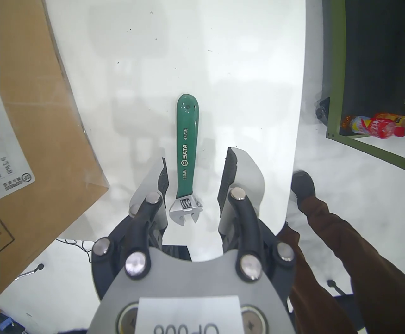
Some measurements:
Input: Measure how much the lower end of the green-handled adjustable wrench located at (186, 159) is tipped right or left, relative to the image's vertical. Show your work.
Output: Ends: lower (185, 225); upper (188, 94)
Result: Left by 1°
